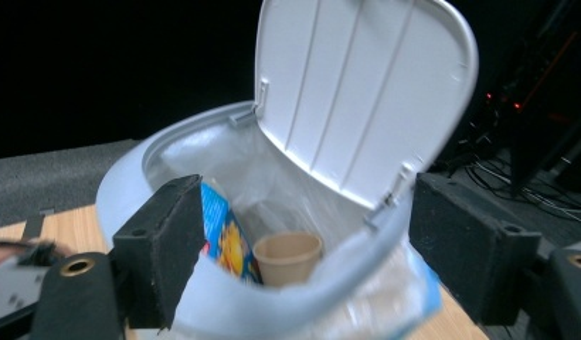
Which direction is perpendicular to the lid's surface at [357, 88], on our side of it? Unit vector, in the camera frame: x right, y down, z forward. [-0.68, 0.32, -0.66]
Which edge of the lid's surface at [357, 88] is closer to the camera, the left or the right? Right.
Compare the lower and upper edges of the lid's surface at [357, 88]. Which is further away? Lower.
